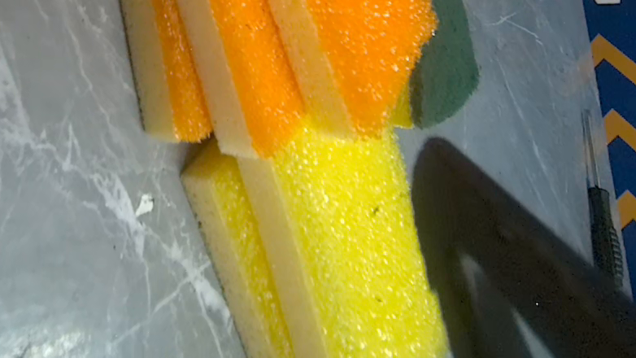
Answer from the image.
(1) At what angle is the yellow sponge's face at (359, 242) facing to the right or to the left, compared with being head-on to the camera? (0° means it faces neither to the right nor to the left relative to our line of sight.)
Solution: 61 degrees right
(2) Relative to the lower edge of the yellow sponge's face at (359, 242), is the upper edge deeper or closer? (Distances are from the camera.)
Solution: closer
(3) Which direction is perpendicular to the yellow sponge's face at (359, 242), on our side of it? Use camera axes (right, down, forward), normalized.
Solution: (0.84, 0.10, -0.53)
